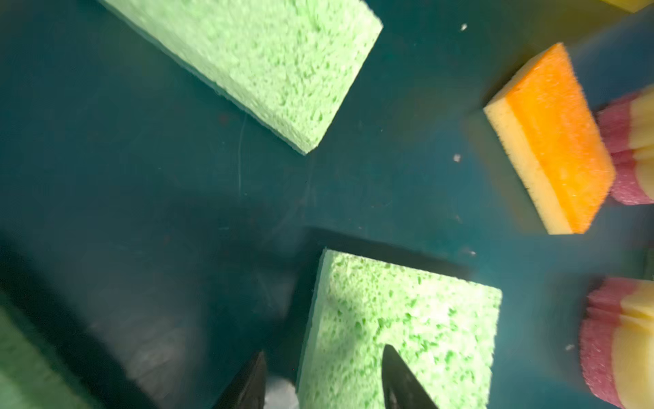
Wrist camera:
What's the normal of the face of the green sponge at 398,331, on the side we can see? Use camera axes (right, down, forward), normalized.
(0.32, -0.11, -0.94)

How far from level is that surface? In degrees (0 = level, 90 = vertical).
2 deg

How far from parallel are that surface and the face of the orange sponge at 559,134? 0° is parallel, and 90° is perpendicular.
1 deg

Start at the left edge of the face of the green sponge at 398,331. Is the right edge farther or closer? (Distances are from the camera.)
Farther

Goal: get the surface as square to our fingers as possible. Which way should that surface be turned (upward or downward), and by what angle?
Turn it 28 deg down

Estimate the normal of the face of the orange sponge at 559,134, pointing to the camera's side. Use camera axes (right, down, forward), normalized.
(0.32, -0.09, -0.94)

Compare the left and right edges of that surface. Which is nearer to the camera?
Left

